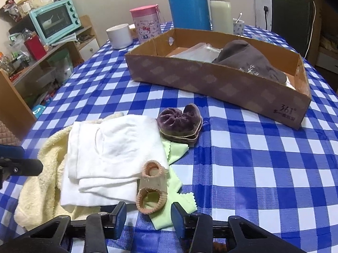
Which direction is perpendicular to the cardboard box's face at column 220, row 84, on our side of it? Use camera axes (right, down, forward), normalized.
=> [-0.51, 0.66, -0.55]
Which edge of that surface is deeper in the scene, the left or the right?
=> Left
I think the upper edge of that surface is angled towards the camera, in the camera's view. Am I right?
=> Yes
